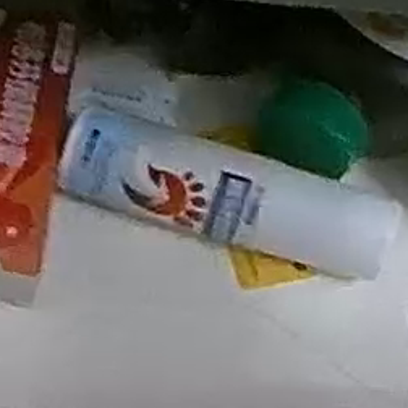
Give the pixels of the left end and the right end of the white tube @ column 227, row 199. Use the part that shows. column 67, row 143 and column 388, row 250
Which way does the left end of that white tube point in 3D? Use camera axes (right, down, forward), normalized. [-0.94, -0.33, -0.01]
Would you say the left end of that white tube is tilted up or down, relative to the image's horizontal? up
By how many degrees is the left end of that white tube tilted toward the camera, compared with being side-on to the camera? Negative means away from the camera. 2
